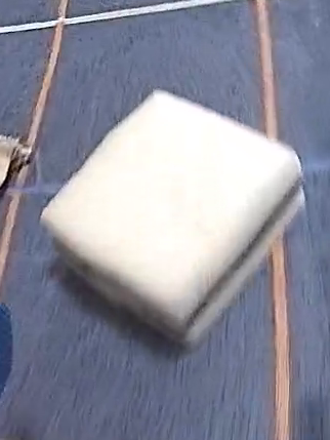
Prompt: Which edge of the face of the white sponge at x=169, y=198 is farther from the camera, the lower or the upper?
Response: Upper

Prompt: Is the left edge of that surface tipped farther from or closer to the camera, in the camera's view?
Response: Farther

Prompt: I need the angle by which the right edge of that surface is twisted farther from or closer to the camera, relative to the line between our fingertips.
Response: 15 deg closer

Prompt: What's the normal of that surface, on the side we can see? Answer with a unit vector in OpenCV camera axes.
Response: x=-0.26, y=-0.52, z=-0.81

